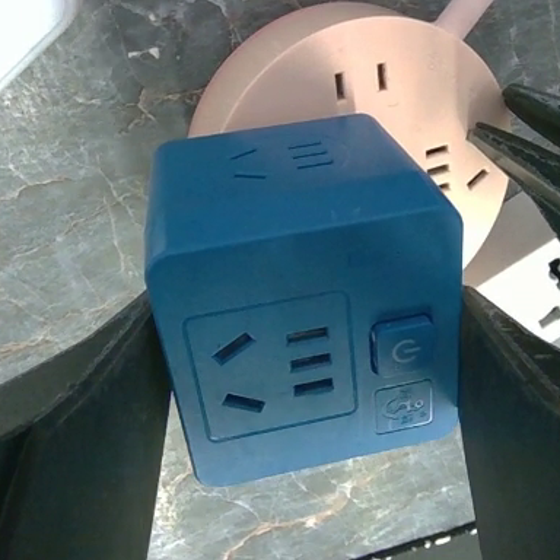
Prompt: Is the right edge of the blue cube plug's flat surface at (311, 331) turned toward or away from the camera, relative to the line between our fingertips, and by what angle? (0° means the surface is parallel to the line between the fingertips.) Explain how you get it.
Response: Normal (right, down, forward): (0.12, 0.48, -0.87)
Line between the fingertips: (1.00, 0.00, -0.07)
Result: away by 10°

